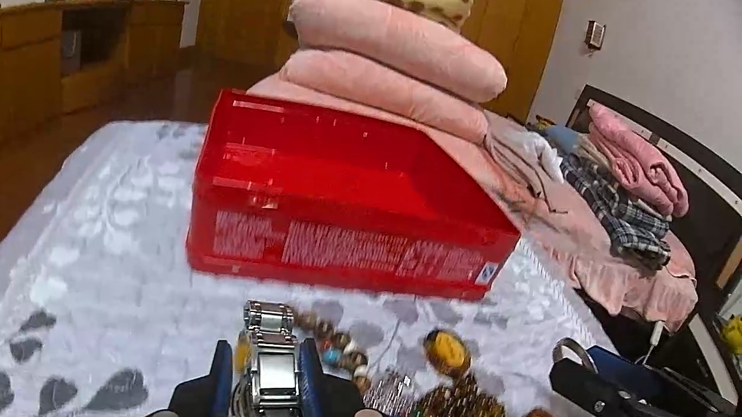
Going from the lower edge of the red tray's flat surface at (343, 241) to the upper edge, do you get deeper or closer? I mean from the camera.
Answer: closer
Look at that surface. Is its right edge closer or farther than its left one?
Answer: farther
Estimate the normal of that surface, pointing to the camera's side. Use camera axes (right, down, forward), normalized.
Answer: (0.27, 0.51, -0.82)
